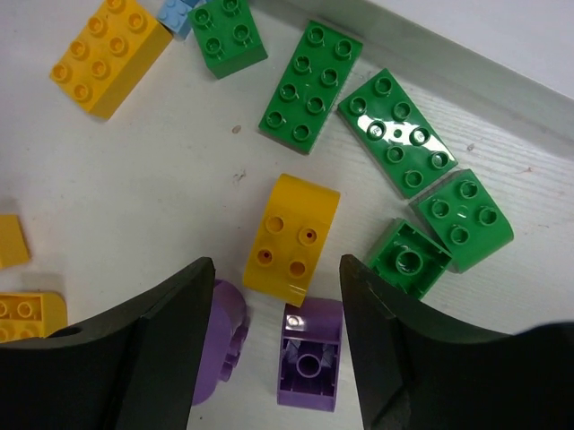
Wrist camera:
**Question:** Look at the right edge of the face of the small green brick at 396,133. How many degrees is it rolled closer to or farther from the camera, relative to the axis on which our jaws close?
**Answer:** 6 deg closer

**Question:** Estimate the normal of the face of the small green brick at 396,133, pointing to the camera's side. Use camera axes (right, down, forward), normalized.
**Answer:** x=-0.12, y=0.05, z=-0.99

